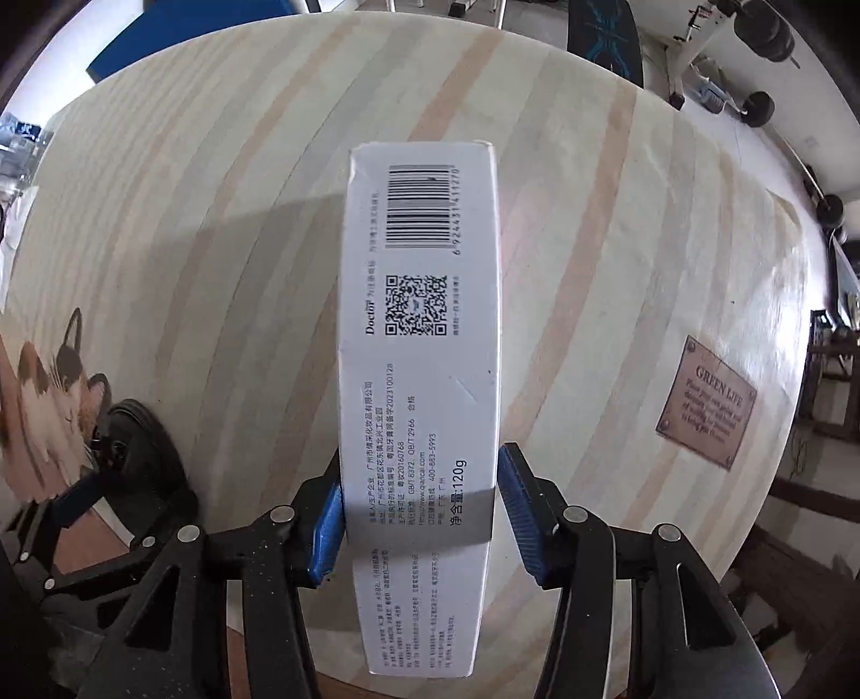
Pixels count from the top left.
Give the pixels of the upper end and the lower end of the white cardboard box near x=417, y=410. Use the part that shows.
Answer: x=426, y=139 and x=413, y=677
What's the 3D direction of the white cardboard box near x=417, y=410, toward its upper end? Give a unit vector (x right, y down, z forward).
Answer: x=0.03, y=-1.00, z=0.01
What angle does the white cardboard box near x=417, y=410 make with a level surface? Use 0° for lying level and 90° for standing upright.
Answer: 2°
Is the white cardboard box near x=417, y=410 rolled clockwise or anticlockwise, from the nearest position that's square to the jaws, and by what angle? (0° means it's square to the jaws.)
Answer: clockwise by 1°
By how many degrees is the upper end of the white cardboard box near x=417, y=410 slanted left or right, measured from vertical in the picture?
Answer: right by 1°
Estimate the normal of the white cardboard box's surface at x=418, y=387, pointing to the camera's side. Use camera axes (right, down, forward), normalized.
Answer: x=0.01, y=0.00, z=-1.00
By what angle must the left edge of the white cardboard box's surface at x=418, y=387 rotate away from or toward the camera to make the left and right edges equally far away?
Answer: turn it toward the camera by 1°
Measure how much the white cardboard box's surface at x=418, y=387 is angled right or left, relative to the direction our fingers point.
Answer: 0°
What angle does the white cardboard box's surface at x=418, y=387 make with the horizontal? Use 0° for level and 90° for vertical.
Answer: 2°
